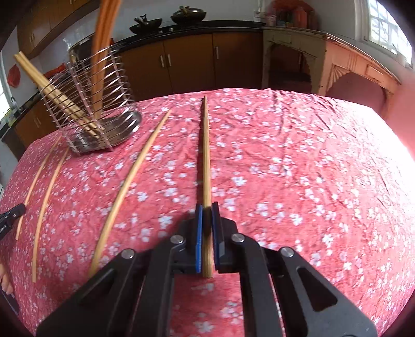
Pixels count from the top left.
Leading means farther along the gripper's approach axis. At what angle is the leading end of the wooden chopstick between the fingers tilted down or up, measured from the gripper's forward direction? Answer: up by 35 degrees
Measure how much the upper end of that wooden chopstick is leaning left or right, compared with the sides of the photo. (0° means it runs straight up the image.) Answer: left by 1 degree
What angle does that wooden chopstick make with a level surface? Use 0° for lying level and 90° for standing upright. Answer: 0 degrees
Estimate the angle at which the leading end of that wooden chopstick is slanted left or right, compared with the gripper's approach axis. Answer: left by 1 degree
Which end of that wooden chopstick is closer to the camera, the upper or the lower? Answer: lower
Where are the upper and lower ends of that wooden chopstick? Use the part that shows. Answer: (205, 95) and (207, 277)
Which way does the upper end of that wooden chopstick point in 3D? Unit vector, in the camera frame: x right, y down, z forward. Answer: x=-0.01, y=-0.76, z=0.64
